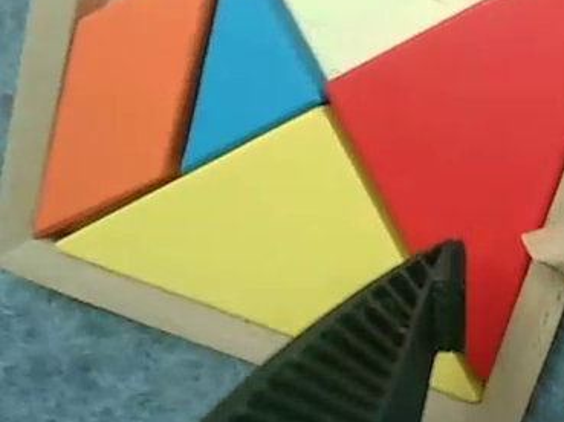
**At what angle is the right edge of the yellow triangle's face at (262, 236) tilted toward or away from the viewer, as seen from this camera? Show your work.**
Normal (right, down, forward): [-0.41, 0.25, -0.88]
Result: Toward the viewer by 26 deg.

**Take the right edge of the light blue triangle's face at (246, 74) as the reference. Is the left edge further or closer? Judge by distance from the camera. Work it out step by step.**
Normal (right, down, forward): [-0.43, 0.20, -0.88]
Result: Further.

